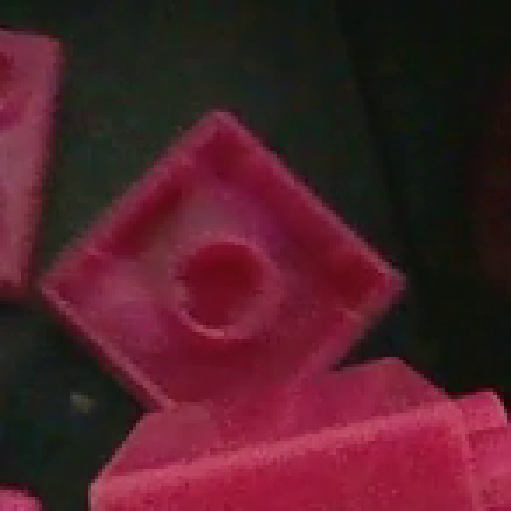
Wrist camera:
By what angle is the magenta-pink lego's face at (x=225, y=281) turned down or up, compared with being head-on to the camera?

5° up.

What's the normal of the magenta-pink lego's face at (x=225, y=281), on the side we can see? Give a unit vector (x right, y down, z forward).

(0.07, -0.10, -0.99)

